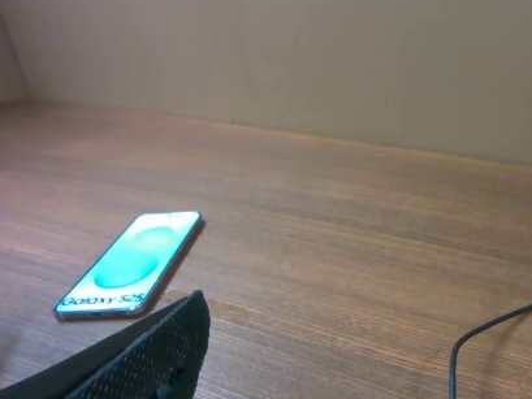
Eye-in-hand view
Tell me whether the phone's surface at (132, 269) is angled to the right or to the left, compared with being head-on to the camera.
left
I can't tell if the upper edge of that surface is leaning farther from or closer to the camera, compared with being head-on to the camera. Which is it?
farther
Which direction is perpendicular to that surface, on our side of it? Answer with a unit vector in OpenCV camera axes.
(-0.15, -0.86, -0.48)
